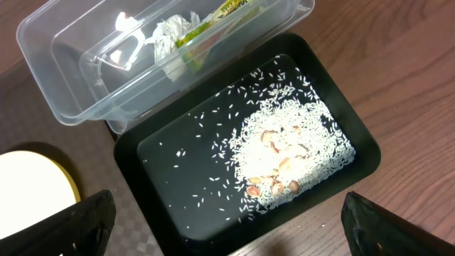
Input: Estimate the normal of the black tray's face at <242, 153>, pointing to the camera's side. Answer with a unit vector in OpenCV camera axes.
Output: (-0.14, -0.09, -0.99)
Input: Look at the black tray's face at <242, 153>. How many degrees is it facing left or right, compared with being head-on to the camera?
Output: 4° left
